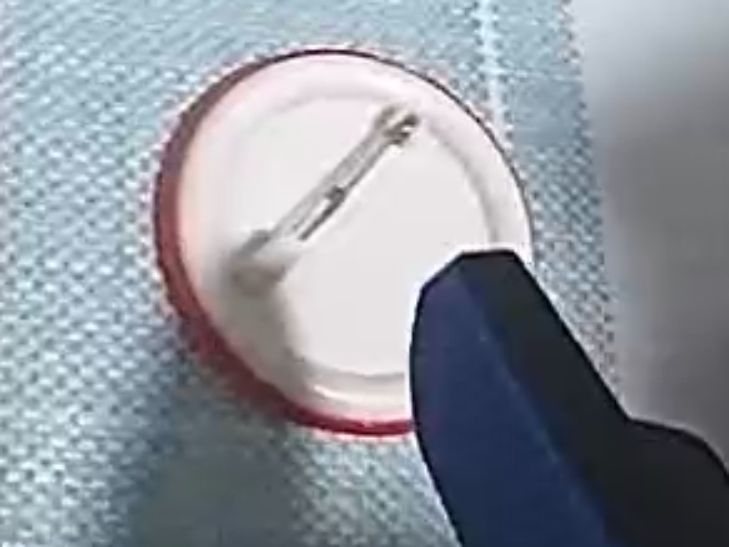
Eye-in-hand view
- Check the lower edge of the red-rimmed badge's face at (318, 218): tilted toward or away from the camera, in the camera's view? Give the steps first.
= Normal (right, down, forward): (0.42, -0.31, -0.85)
Result: Toward.
